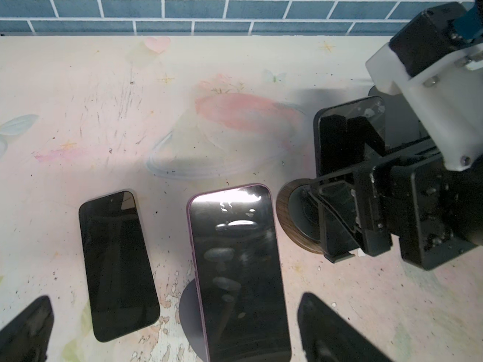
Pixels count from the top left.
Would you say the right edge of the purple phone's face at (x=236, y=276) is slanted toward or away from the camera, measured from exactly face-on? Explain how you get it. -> Normal (right, down, forward): (0.41, 0.07, -0.91)
Result: Away.
